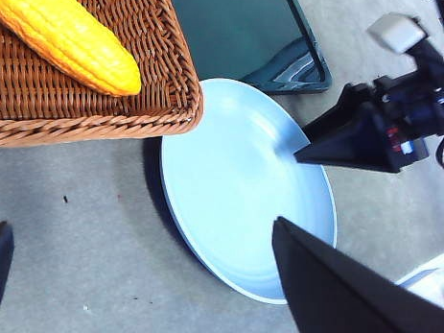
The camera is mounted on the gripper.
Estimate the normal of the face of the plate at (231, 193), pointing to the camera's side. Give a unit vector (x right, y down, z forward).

(0.64, -0.33, -0.69)

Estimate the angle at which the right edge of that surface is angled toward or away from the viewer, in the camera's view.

43° away.

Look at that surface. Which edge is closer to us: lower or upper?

Lower.

